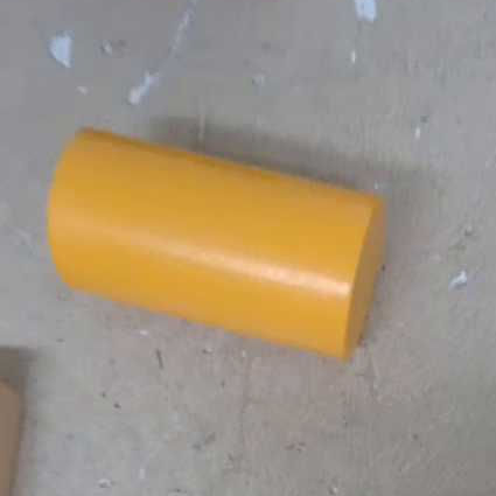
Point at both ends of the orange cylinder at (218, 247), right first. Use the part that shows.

(375, 290) and (48, 200)

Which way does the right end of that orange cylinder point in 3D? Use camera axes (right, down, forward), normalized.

[0.93, 0.21, -0.30]

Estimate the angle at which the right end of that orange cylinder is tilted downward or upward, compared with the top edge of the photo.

15 degrees downward

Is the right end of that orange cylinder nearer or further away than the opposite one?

Nearer

